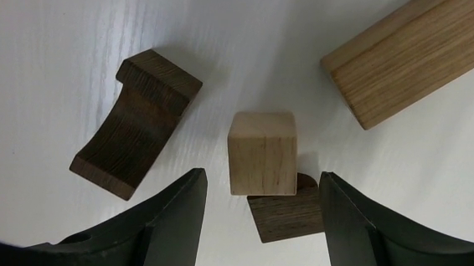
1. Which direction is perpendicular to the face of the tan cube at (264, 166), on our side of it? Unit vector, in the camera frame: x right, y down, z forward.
(-0.07, 0.38, -0.92)
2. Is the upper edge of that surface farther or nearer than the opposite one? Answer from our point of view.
nearer
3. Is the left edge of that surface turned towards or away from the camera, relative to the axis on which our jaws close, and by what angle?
0°
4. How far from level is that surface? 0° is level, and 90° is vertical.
1°
